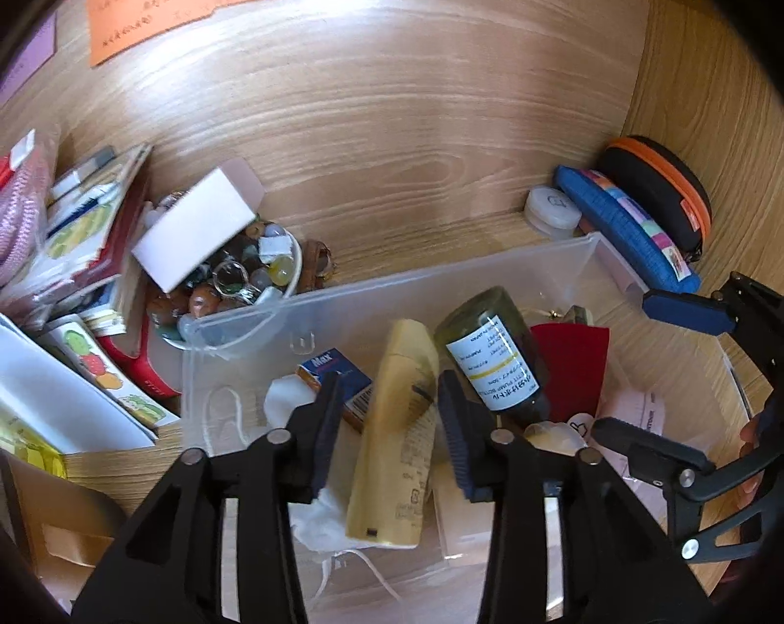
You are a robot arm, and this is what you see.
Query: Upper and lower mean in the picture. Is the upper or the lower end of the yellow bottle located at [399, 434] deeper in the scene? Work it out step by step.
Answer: Ends: lower [379, 545]; upper [416, 320]
Axis, upper to lower (right, down, forward): (-0.16, 0.76, -0.62)
Result: upper
